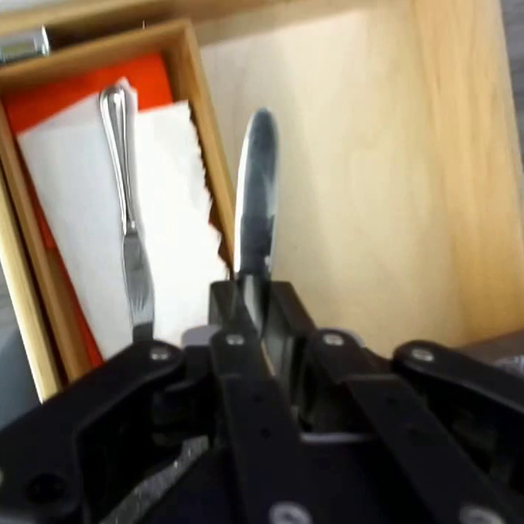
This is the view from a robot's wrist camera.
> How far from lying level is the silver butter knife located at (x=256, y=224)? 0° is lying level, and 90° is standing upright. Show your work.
Ends: upper (x=261, y=109); lower (x=251, y=335)
Axis, lower to upper (right, down, forward): (0.04, -0.97, -0.25)
Up: (0.25, 0.15, -0.96)
Result: 6 deg.
